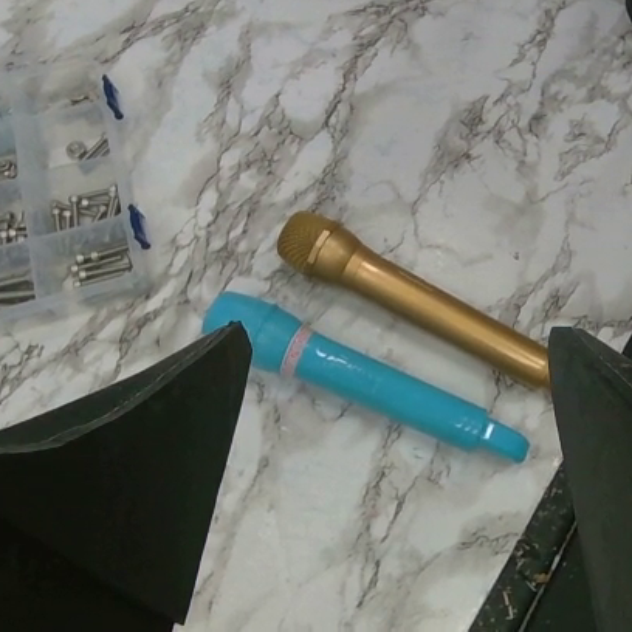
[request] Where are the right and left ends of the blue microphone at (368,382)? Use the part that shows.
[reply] (527,453) and (208,310)
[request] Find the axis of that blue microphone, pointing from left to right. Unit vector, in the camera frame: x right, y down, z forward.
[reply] (0.90, 0.42, -0.13)
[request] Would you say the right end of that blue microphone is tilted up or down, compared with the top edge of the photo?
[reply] Down
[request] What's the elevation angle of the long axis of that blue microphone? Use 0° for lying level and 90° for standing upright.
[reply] 5 deg
